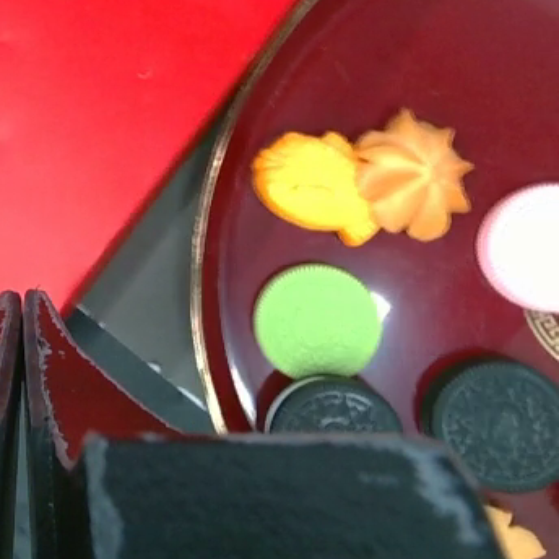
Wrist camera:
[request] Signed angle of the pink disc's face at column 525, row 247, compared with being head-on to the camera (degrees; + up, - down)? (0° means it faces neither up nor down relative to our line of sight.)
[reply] -1
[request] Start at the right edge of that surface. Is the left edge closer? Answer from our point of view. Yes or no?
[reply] yes
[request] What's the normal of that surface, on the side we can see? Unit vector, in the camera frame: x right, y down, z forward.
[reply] (0.10, 0.07, -0.99)
